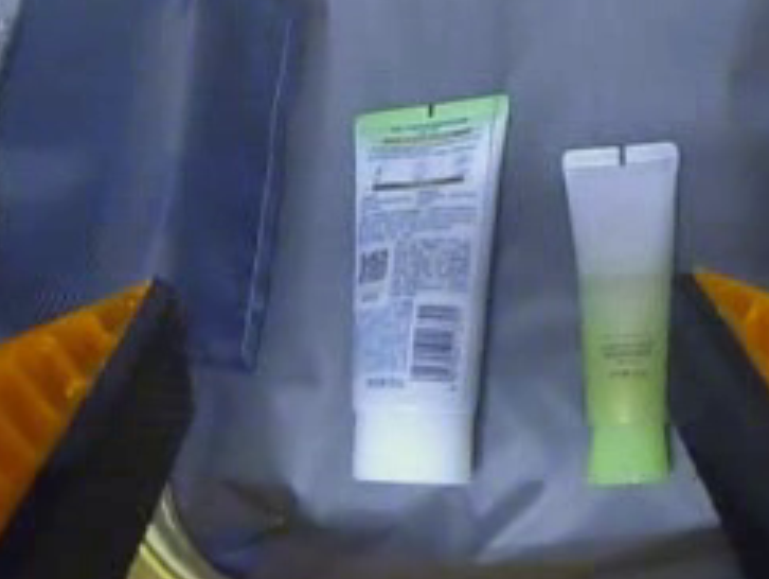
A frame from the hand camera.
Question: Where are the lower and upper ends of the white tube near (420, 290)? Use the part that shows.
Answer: (408, 484) and (431, 94)

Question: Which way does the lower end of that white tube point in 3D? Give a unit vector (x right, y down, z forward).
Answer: x=-0.06, y=1.00, z=-0.04

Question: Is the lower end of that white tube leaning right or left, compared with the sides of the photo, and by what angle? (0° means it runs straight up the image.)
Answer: 3 degrees left

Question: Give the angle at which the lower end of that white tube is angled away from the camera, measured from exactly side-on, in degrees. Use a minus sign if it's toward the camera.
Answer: -3

